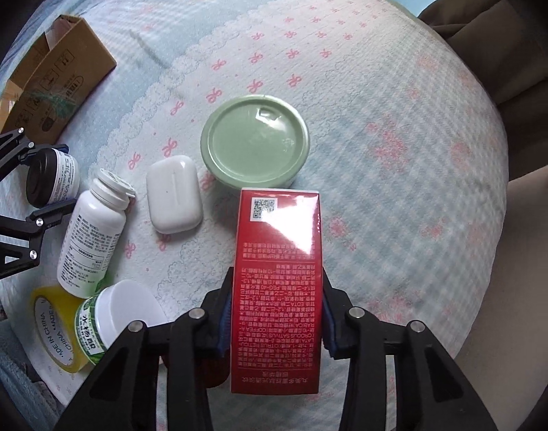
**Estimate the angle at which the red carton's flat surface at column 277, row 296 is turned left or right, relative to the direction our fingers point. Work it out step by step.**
Normal (right, down, forward): (0.00, -0.34, -0.94)
Fingers: (0.00, -0.23, 0.97)
Result: 0°.

